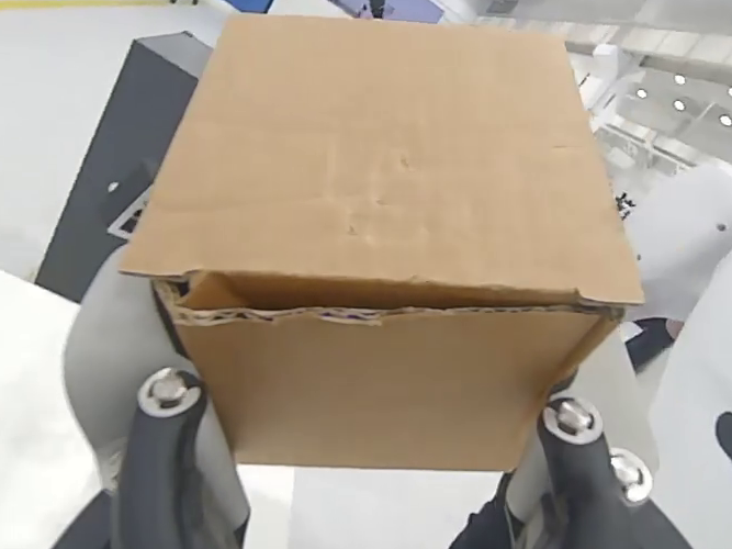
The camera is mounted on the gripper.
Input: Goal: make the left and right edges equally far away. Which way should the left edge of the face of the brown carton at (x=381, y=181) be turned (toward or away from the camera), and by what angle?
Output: turn it 4° away from the camera
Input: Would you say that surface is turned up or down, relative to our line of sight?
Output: up
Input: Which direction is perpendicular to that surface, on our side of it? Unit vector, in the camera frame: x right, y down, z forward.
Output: [0.02, -0.59, -0.81]
